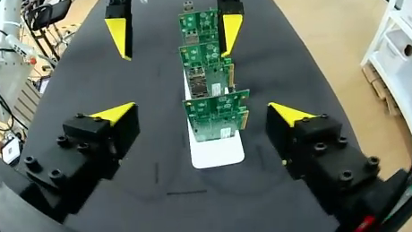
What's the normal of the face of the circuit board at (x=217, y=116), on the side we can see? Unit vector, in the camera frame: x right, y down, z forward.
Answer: [0.14, 0.86, -0.48]
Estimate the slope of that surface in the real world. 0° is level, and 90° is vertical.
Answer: 88 degrees
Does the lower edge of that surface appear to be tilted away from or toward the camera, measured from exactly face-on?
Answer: away
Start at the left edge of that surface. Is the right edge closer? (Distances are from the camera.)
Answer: no
